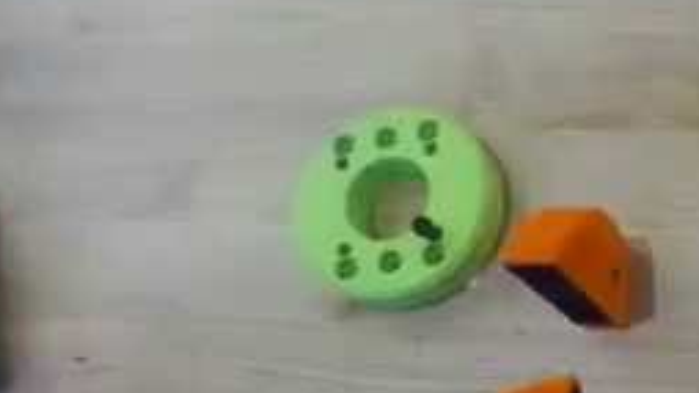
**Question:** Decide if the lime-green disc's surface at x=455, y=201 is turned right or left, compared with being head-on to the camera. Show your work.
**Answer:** Normal (right, down, forward): x=-0.49, y=-0.36, z=-0.80
Result: Left

